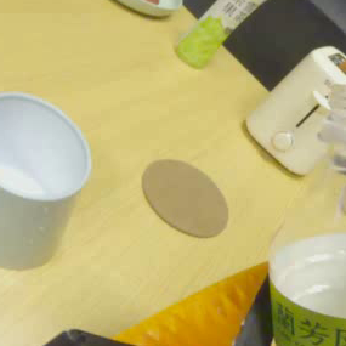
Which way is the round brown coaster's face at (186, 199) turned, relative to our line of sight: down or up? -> up
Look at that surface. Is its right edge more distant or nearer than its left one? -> more distant
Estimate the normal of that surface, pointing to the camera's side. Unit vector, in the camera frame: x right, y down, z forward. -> (0.54, -0.63, -0.56)
